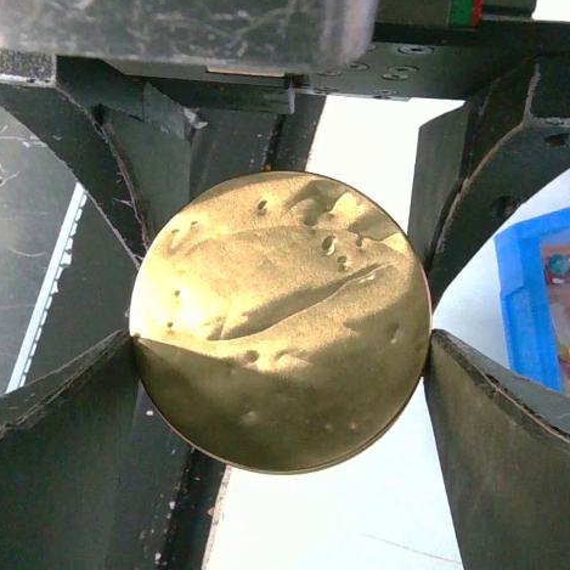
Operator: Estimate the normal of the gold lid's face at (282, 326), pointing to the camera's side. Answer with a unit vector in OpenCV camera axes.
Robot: (-0.06, -0.10, -0.99)
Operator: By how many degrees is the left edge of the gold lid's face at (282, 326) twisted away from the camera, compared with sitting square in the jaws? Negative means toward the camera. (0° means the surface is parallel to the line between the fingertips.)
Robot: 3
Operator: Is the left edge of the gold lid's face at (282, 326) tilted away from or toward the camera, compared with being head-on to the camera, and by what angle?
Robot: 4 degrees away
